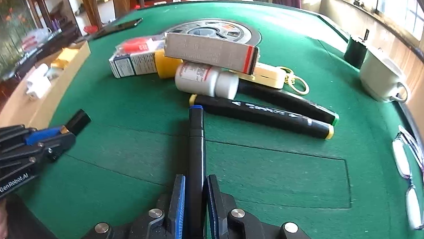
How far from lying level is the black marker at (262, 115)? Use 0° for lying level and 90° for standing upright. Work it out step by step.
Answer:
Ends: right (333, 134); left (189, 101)
Axis, left to right (right, down, forward): x=0.96, y=0.19, z=-0.20
Up: x=-0.04, y=-0.67, z=-0.74
Result: 1 degree.
